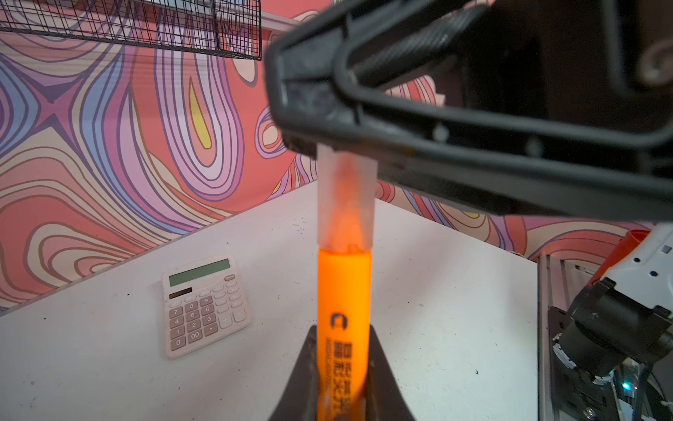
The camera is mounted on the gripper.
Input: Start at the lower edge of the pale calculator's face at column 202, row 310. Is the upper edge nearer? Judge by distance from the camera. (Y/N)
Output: N
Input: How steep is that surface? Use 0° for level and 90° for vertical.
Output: 8°.
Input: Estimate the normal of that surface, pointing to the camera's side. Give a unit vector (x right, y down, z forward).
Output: x=0.14, y=-0.79, z=-0.59
